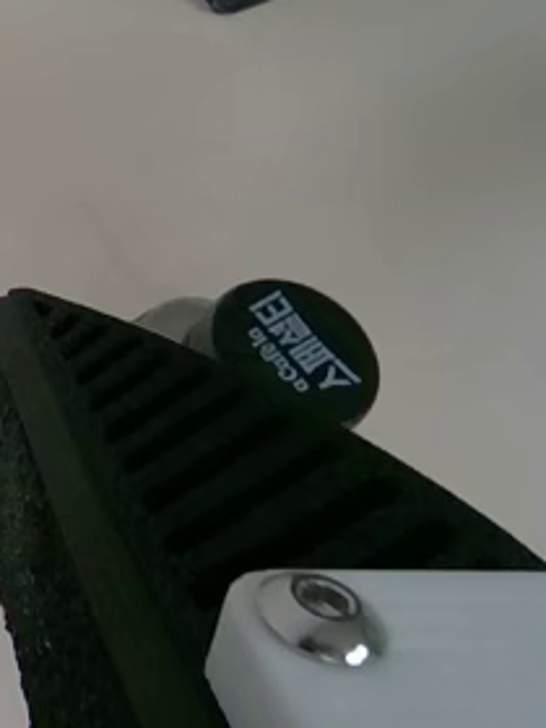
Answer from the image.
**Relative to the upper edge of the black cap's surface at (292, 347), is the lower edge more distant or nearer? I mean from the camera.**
nearer

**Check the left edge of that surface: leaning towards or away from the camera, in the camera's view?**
towards

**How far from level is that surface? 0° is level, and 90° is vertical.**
1 deg

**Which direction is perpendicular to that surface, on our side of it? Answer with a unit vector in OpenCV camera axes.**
[0.42, -0.40, -0.81]

